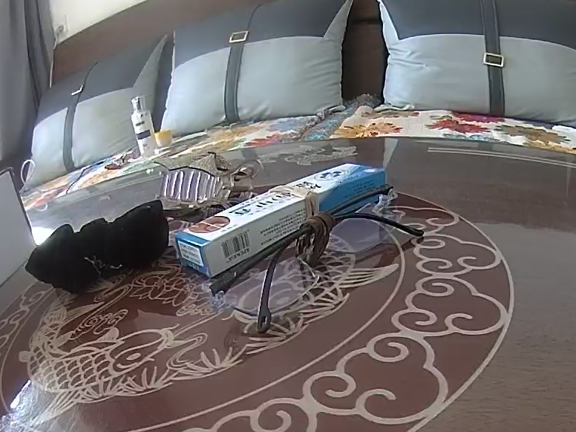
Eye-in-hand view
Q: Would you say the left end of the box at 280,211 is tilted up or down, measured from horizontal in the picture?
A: Down.
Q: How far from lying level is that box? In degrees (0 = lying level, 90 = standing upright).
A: 4°.
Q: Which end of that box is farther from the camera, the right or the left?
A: The right end.
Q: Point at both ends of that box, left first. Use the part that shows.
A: 182,266 and 382,166
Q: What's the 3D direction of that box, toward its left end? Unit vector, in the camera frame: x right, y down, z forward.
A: x=-0.76, y=0.39, z=-0.52
